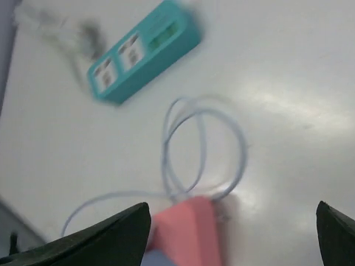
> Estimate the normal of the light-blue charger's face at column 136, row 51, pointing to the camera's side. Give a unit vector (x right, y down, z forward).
x=-0.61, y=-0.06, z=-0.79
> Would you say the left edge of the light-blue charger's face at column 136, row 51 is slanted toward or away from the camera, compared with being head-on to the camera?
Away.
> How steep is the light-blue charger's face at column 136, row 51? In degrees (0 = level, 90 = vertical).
2 degrees.
